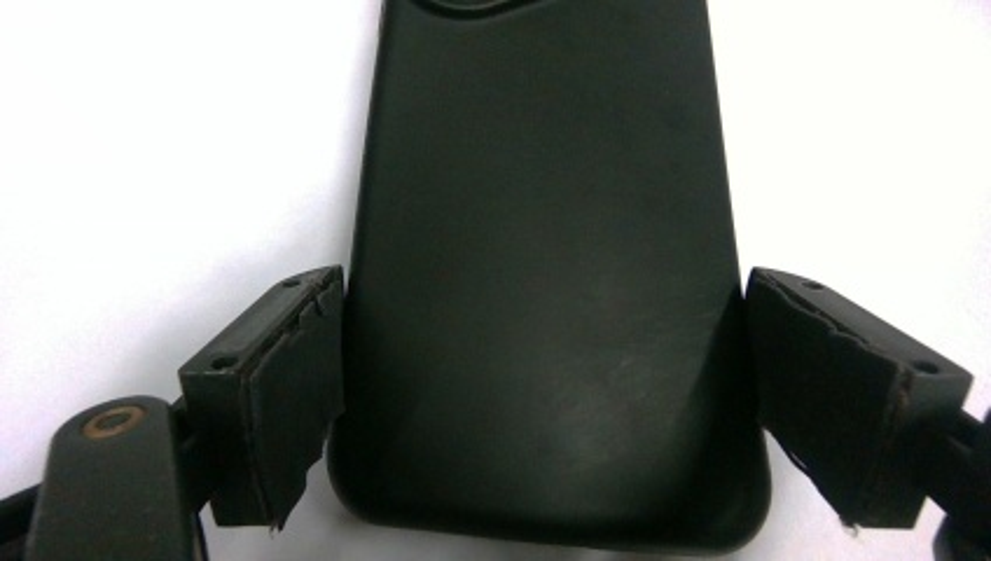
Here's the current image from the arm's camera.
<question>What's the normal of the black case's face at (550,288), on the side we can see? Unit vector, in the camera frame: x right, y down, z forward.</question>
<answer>x=0.03, y=-0.29, z=-0.96</answer>
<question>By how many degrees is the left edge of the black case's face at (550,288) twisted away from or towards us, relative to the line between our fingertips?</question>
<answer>towards by 2°</answer>
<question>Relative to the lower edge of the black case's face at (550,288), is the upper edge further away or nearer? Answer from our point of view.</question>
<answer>further away</answer>
